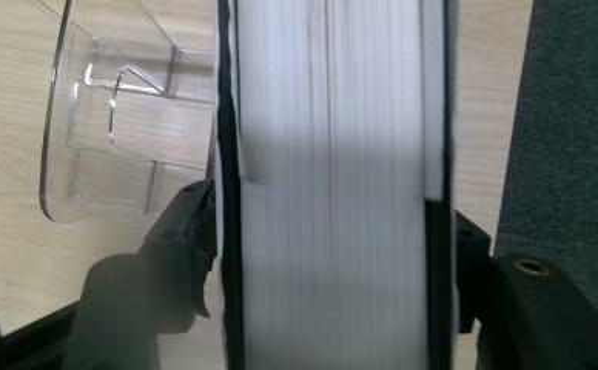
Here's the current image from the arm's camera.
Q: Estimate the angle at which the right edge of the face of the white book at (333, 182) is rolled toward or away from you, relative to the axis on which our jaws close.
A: Toward me by 6°.
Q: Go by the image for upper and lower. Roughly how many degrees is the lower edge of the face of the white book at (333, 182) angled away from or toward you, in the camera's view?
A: Away from me by 3°.
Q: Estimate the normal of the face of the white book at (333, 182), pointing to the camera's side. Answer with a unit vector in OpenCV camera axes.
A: [-0.02, 0.05, -1.00]
